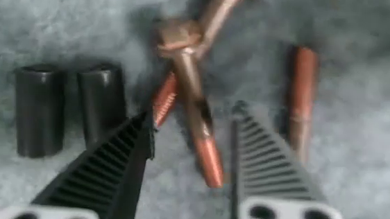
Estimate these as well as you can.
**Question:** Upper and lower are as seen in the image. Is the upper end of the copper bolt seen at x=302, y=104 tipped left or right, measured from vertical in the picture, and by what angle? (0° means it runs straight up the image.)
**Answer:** 5° right

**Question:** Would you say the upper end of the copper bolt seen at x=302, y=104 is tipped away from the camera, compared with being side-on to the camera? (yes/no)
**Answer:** no

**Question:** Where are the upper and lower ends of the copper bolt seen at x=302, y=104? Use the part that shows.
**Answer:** x=307, y=48 and x=297, y=162

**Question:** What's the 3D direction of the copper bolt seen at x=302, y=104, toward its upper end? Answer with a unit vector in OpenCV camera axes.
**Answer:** [0.07, -0.98, -0.19]

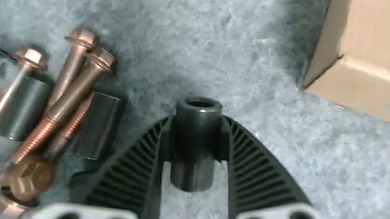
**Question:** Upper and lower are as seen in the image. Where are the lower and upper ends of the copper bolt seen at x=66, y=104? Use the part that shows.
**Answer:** x=16, y=164 and x=109, y=53

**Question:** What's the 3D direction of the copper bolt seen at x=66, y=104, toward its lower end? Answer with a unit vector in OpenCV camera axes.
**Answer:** [-0.57, 0.81, -0.11]

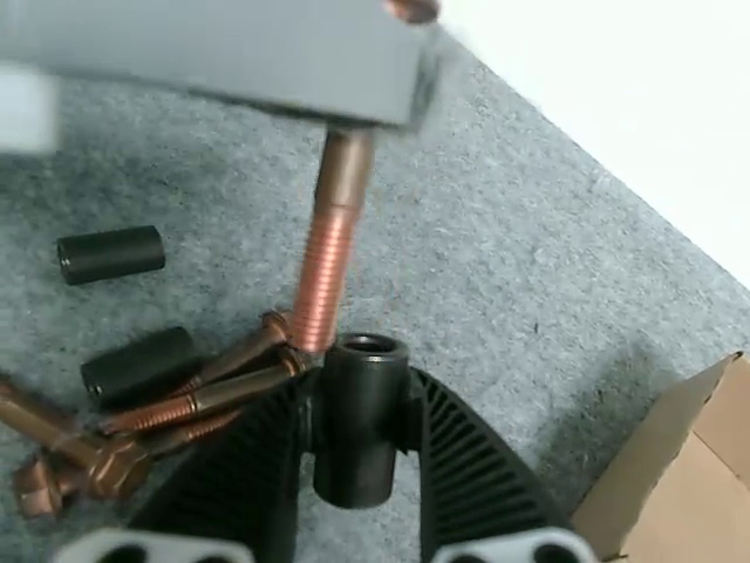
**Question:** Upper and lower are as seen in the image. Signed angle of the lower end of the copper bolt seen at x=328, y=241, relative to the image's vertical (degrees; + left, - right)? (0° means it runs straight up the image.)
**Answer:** 12

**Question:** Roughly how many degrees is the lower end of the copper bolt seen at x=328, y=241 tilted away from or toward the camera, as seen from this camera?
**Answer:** 8° away

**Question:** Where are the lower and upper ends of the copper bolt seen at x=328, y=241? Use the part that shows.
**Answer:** x=306, y=352 and x=352, y=126

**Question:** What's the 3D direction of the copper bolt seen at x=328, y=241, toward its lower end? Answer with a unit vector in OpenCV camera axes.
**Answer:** [-0.21, 0.96, 0.19]

